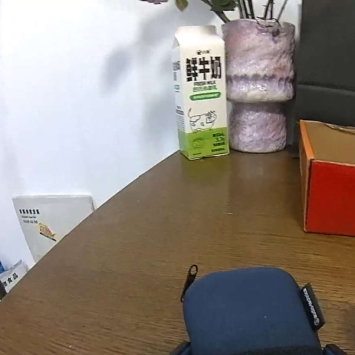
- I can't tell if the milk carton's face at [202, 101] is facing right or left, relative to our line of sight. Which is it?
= right
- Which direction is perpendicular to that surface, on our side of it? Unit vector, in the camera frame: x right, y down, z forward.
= (0.21, 0.28, -0.94)
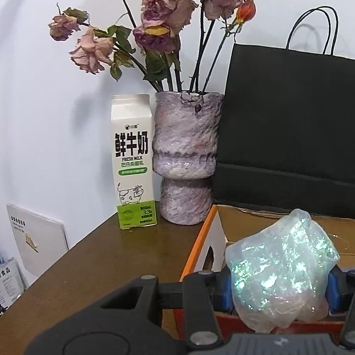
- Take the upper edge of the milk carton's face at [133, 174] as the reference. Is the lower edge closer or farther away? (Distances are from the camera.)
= farther away
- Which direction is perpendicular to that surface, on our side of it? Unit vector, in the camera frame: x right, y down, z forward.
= (0.23, 0.28, -0.93)
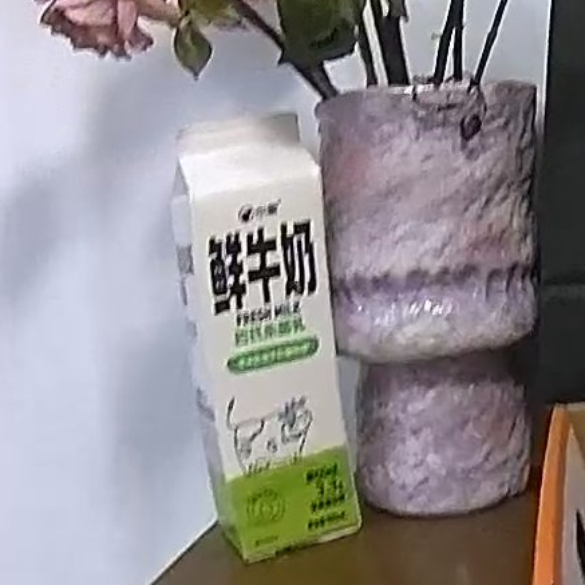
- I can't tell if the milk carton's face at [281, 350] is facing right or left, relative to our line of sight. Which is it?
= right
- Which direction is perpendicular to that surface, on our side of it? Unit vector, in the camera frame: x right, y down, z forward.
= (0.24, 0.06, -0.97)
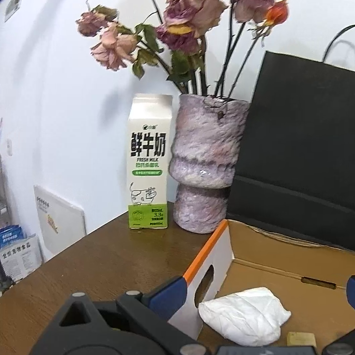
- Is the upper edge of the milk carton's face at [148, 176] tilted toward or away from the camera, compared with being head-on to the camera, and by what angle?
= toward by 18°
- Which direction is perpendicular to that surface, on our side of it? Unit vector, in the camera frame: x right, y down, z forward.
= (0.07, 0.31, -0.95)
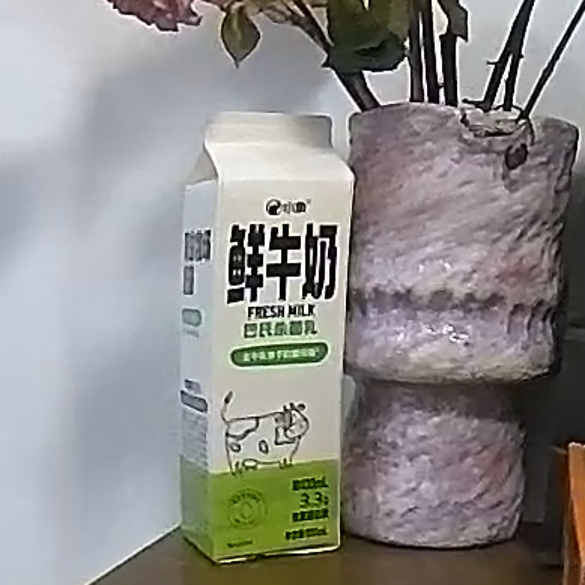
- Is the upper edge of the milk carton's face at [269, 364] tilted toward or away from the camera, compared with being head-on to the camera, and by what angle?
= toward by 5°
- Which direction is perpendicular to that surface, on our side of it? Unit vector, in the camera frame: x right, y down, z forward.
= (0.32, 0.04, -0.95)
